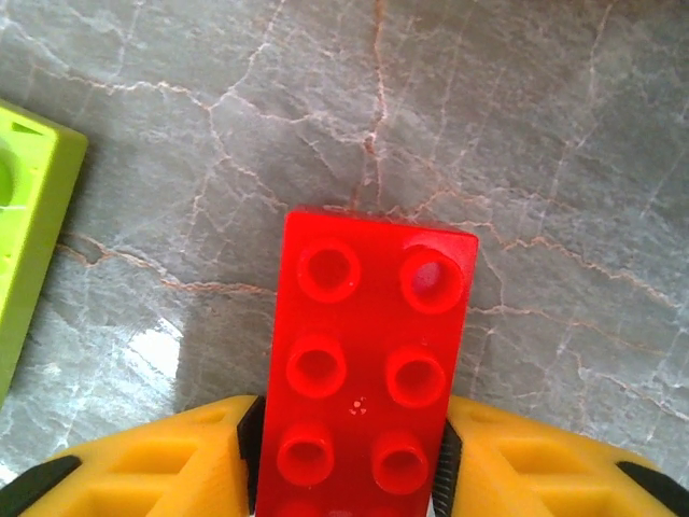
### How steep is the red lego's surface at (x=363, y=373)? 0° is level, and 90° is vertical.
2 degrees

